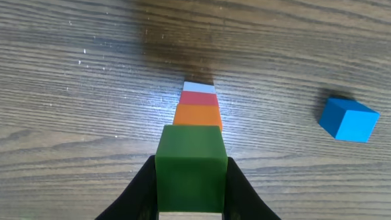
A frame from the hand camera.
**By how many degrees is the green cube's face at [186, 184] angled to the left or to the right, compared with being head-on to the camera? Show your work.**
Normal (right, down, forward): [0.04, 0.25, -0.97]
Result: 0 degrees

